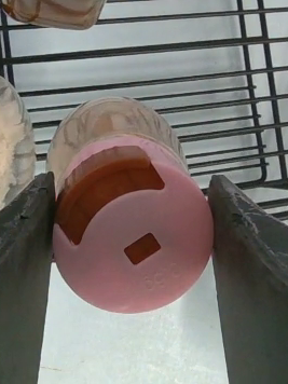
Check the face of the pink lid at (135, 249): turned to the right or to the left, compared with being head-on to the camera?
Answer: to the right
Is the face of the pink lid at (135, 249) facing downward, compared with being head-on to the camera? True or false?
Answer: true
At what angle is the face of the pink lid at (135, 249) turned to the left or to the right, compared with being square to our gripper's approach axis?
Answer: to the right by 13 degrees
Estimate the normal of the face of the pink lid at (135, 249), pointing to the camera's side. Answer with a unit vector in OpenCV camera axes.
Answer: (0.17, 0.32, -0.93)
